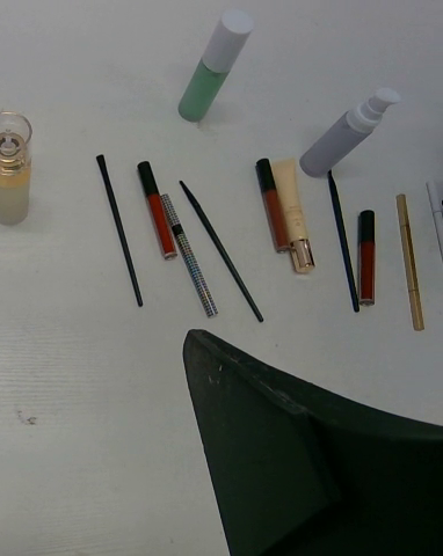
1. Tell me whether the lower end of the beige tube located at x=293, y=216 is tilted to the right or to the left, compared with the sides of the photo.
To the right
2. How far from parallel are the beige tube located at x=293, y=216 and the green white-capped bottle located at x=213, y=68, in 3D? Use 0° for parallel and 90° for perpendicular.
89°
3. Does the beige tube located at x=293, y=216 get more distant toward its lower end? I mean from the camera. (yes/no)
No
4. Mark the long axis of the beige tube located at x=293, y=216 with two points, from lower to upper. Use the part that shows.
x=305, y=272 and x=281, y=160
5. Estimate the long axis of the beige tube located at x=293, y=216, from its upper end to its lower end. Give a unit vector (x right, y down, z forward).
x=0.13, y=0.93, z=-0.35
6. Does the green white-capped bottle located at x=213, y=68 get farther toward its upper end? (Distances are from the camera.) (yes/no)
No
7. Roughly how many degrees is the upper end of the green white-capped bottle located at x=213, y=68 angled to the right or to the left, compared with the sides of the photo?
28° to the right
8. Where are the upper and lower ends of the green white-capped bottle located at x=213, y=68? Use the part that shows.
x=243, y=12 and x=186, y=119
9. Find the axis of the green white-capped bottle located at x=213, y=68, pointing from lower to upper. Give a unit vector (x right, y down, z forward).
x=0.41, y=-0.35, z=-0.84
